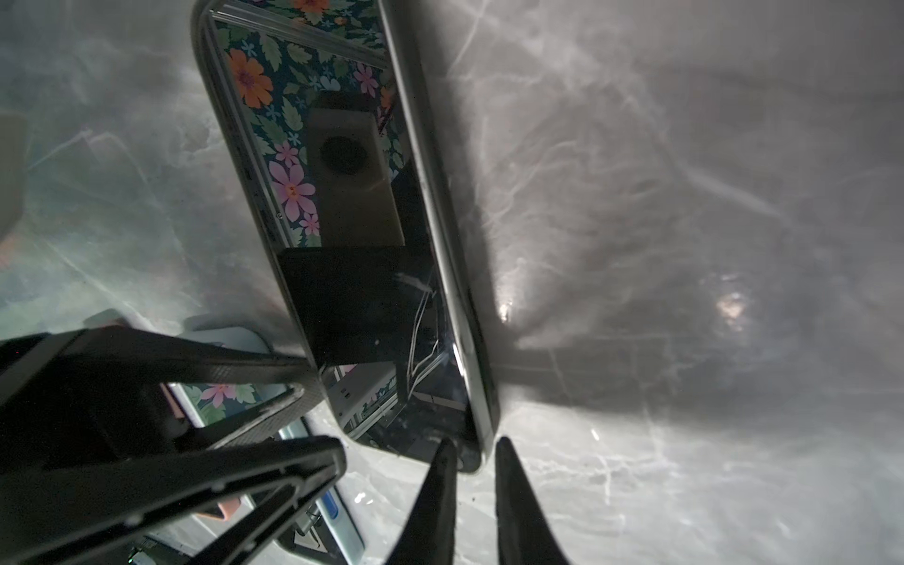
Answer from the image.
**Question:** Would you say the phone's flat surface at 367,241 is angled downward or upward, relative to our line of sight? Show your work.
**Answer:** Normal (right, down, forward): (-0.38, 0.34, -0.86)
Result: down

